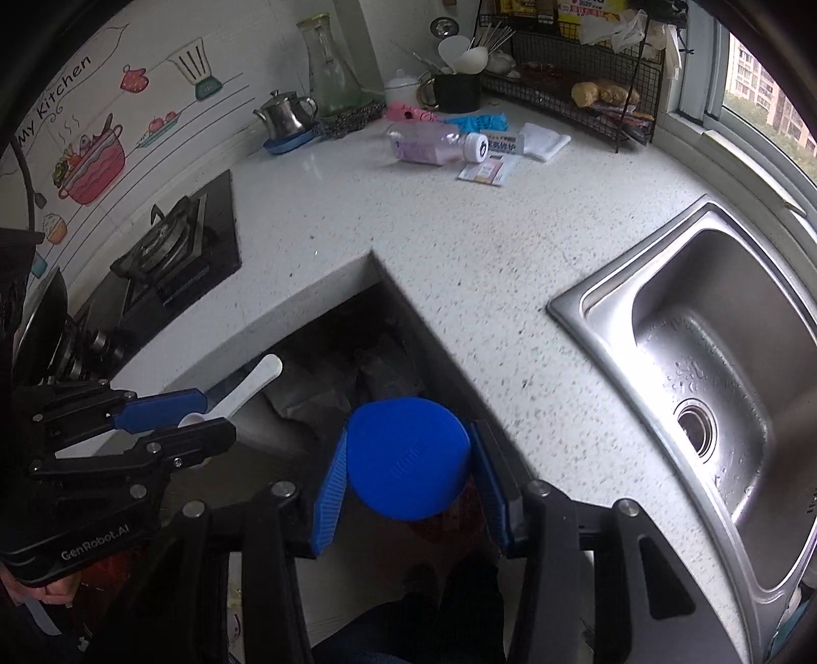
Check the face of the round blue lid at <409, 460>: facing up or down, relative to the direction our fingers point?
up
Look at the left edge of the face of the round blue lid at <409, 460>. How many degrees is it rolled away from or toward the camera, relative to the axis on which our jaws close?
away by 4°
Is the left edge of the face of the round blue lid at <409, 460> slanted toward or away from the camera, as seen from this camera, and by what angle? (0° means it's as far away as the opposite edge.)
away by 4°
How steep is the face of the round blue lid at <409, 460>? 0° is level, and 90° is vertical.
8°
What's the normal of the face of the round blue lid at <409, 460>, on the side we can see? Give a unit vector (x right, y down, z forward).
(-0.07, -0.46, -0.89)
